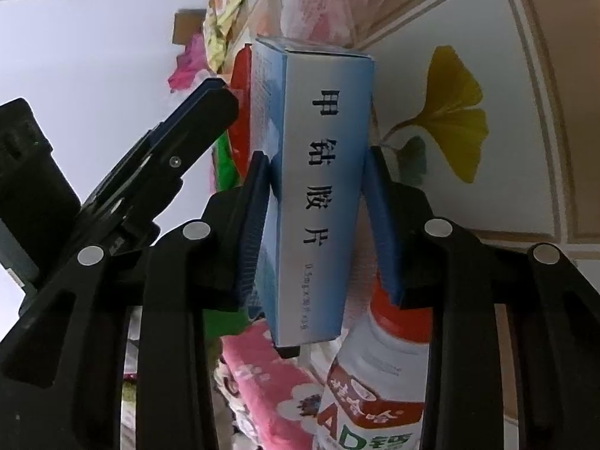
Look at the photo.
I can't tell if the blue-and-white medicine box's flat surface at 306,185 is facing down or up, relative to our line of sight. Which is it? Down.
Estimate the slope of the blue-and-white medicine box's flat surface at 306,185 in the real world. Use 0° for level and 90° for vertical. 74 degrees.
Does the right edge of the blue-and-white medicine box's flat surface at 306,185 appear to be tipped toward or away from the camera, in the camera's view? Away.
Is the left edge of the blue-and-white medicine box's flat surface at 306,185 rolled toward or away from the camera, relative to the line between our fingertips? Toward.
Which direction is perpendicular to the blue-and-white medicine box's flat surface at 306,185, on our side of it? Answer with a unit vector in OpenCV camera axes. [0.14, 0.48, -0.86]
